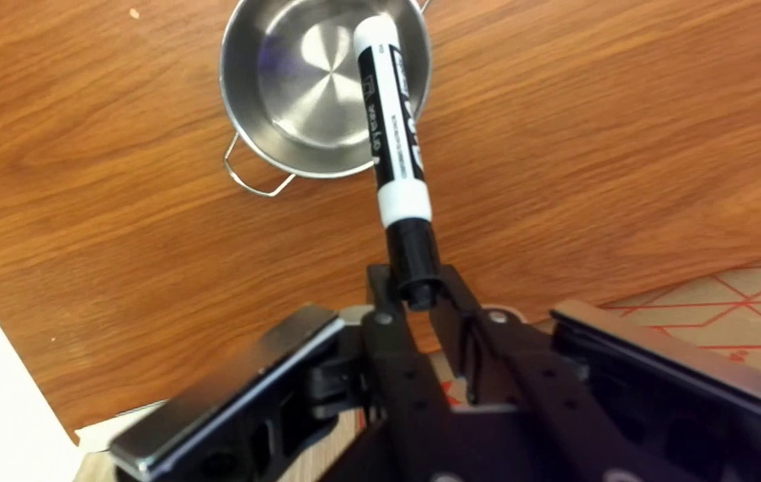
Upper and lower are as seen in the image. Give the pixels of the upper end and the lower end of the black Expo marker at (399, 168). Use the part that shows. (374, 16) and (423, 310)
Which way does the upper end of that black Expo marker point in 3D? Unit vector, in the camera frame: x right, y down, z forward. [-0.13, -0.93, 0.35]
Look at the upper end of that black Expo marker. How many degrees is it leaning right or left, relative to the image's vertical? Left by 9 degrees.
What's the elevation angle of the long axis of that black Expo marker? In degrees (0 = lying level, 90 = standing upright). 40 degrees.
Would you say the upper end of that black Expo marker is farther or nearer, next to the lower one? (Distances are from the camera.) Farther.
